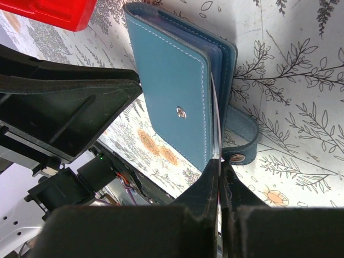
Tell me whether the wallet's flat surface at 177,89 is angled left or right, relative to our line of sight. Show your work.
Normal (right, down, forward): [-0.78, 0.50, -0.38]
Result: Left
